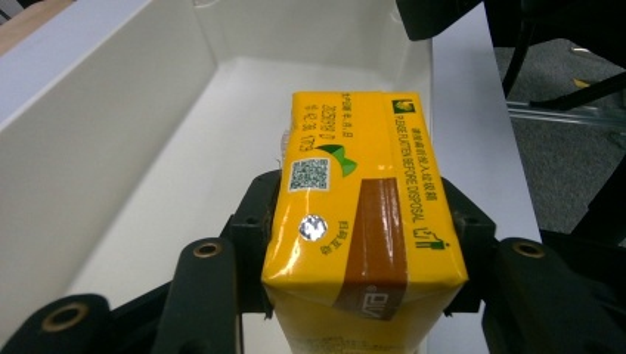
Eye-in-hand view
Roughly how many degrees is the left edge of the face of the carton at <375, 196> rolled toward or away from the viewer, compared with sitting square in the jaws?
away from the viewer by 2 deg
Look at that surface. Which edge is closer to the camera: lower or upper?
the lower edge
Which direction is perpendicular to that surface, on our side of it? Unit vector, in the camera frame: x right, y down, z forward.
x=-0.03, y=-0.65, z=-0.76
